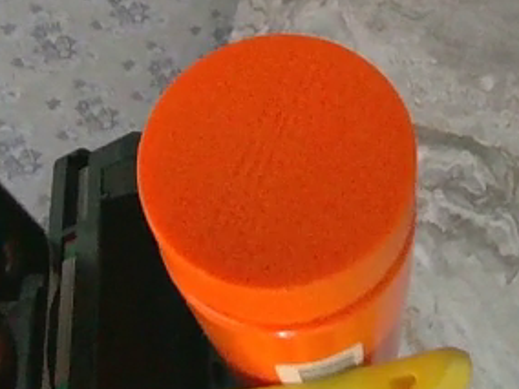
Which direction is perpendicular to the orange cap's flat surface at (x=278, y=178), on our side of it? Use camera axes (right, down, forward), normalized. (-0.12, -0.32, -0.94)
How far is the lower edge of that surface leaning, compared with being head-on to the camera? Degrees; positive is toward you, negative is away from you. 20
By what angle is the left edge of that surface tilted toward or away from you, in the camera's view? 6° away
